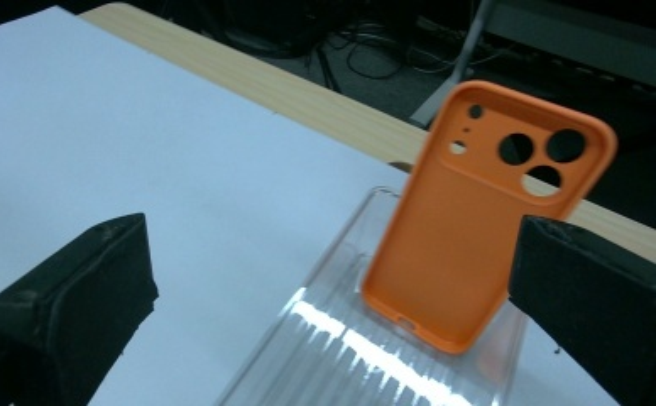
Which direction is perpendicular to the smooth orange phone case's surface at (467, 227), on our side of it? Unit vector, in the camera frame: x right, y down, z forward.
(-0.45, 0.37, -0.81)

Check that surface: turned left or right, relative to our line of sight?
left

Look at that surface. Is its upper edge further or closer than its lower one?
closer

